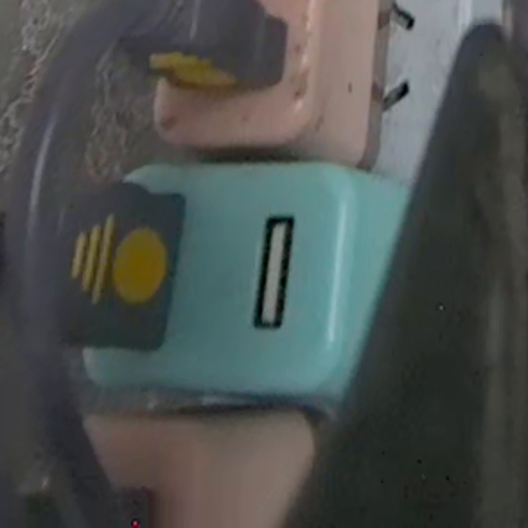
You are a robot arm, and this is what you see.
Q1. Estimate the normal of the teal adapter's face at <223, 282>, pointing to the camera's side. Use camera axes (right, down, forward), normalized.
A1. (-0.27, -0.09, -0.96)

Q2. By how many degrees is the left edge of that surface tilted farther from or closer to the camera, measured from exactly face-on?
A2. Farther by 17 degrees

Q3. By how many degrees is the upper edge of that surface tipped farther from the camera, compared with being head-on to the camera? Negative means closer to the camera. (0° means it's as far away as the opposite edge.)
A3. 5

